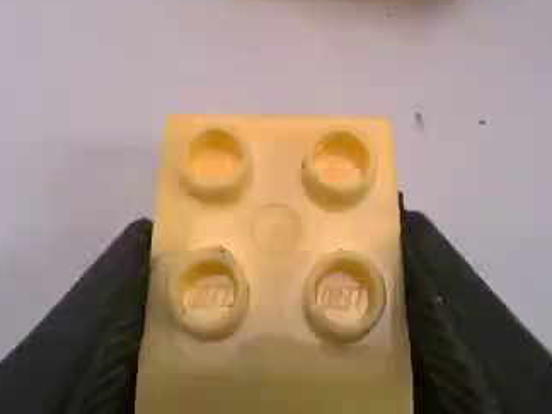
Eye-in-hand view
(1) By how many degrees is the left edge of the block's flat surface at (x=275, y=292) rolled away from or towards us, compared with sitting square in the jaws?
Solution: Towards by 1°.
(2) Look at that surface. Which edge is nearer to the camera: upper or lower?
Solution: Lower.
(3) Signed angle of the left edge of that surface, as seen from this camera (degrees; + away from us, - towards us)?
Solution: -1
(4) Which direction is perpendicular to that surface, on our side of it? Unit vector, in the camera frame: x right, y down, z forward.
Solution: [0.01, -0.26, -0.97]
